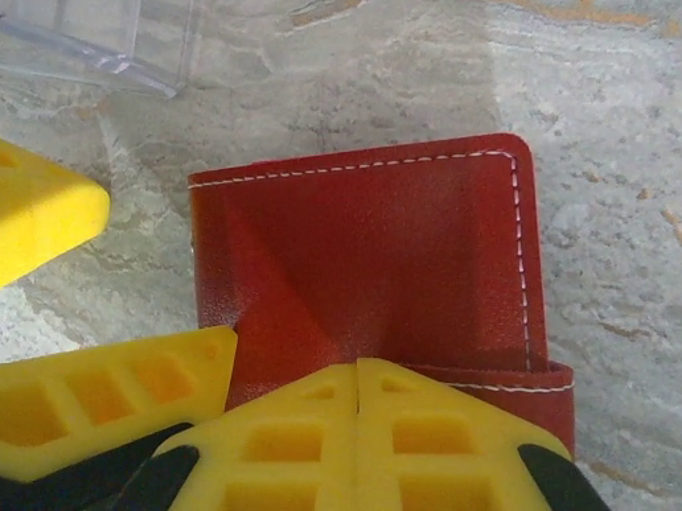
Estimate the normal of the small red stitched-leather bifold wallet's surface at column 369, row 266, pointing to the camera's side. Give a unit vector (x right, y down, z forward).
(-0.44, 0.14, -0.89)

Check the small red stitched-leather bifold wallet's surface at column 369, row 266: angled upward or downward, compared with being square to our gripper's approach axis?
Upward

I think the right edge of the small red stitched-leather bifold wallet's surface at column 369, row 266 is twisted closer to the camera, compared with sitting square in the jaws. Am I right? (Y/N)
Y

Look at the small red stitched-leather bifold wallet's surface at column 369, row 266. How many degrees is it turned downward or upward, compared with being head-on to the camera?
Downward by 10°

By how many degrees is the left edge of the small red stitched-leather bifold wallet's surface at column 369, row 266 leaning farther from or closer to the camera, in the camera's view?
Farther from the camera by 23°

